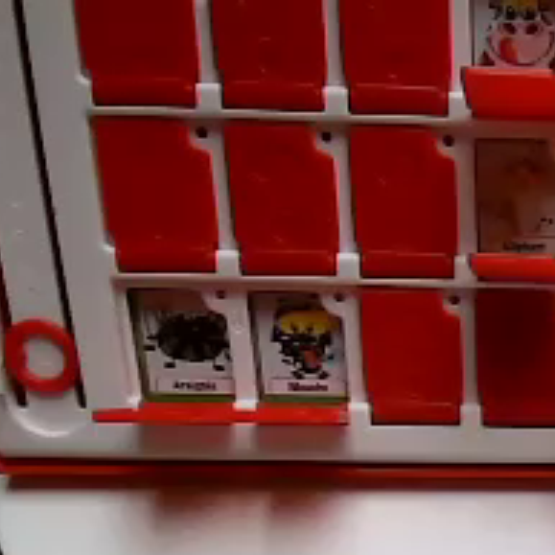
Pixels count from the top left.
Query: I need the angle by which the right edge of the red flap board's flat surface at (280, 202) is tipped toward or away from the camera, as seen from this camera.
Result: toward the camera by 12 degrees
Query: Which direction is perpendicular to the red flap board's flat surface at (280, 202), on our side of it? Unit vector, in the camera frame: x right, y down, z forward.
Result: (-0.21, 0.04, -0.98)
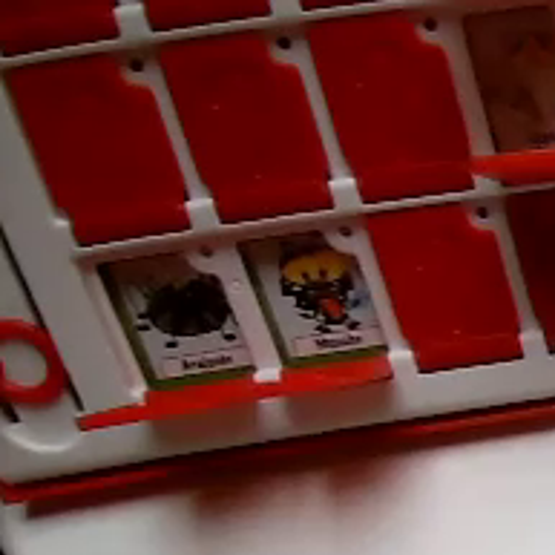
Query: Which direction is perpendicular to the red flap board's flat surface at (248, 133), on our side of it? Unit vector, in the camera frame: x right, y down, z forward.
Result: (-0.29, 0.15, -0.94)
